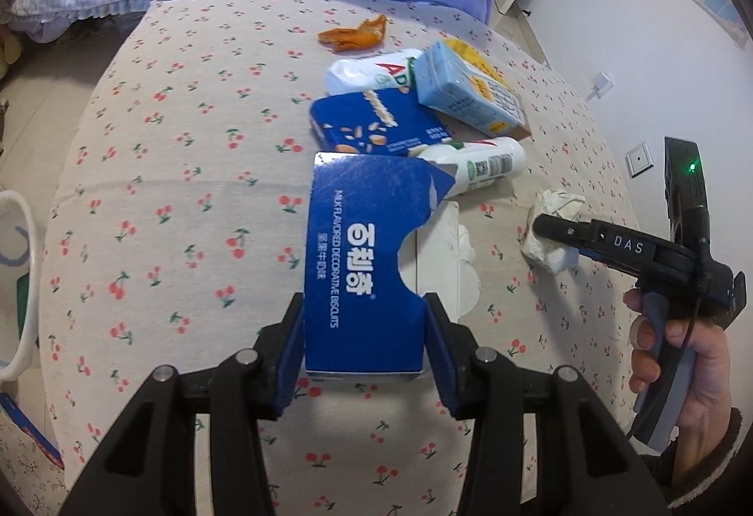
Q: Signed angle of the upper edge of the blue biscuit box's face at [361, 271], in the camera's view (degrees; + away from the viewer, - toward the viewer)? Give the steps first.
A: Normal (right, down, forward): [0.12, -0.06, -0.99]
Result: 1
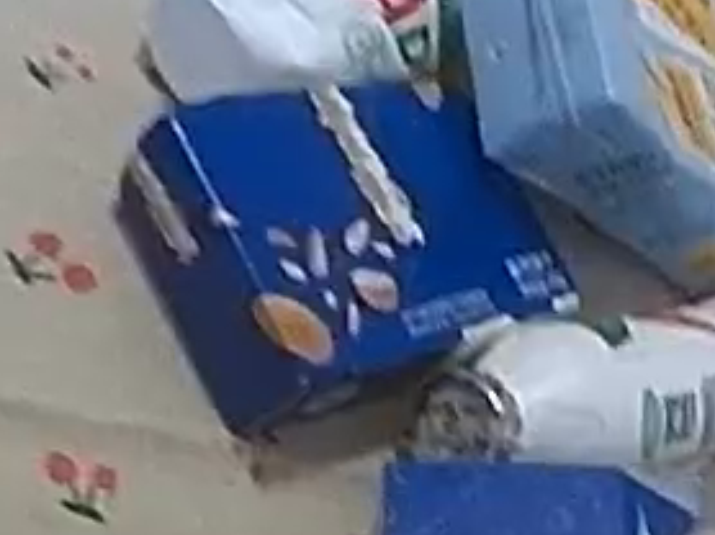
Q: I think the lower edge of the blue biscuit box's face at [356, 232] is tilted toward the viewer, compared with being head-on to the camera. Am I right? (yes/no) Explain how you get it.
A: Normal (right, down, forward): [0.58, -0.51, -0.64]
Result: Yes.
